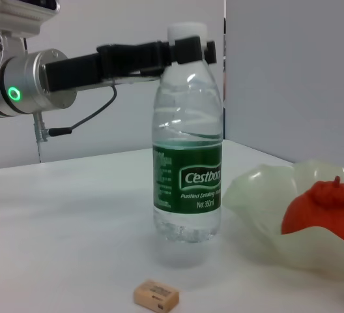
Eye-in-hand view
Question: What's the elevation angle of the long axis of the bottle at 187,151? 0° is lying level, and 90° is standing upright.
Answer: 86 degrees

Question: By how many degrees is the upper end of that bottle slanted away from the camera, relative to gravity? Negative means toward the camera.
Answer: 4

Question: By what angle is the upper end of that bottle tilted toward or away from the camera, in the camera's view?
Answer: 11 degrees toward the camera

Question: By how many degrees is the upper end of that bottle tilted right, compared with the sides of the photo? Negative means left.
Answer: 1

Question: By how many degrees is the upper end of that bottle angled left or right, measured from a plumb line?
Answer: 2 degrees right

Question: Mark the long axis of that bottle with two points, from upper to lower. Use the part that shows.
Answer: 188,59 and 185,241

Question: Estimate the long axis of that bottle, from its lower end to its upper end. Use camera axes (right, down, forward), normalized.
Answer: [0.01, -0.98, -0.20]

